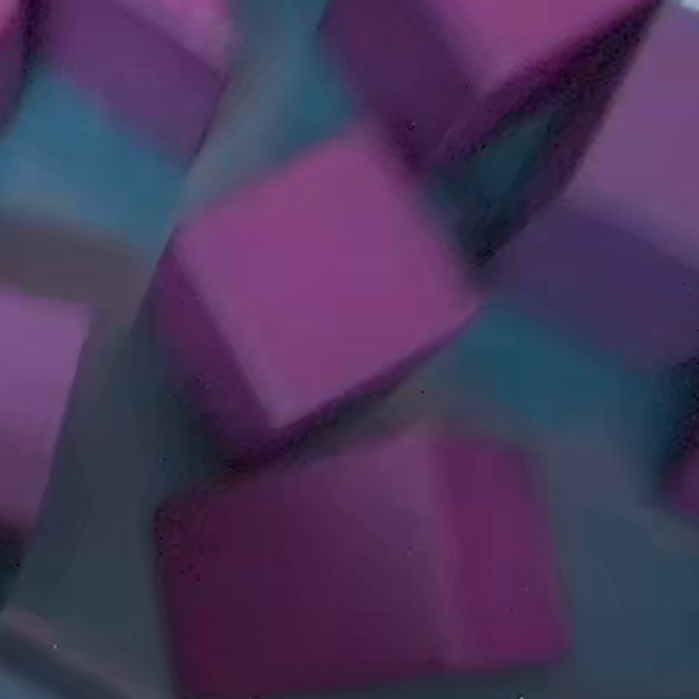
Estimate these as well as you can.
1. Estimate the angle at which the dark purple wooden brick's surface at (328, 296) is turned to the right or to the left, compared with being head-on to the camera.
18° to the right
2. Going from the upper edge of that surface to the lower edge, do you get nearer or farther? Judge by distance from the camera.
nearer
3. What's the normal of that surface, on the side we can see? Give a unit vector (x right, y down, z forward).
(0.31, -0.29, -0.91)
